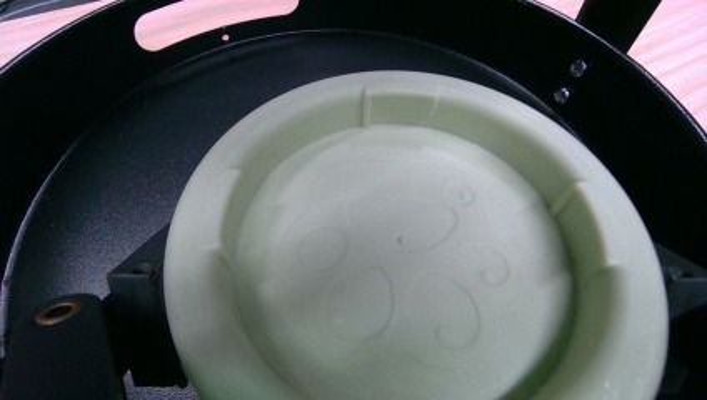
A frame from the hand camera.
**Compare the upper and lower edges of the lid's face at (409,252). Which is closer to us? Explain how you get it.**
Normal (right, down, forward): (0.01, -0.52, -0.85)
Result: Lower.

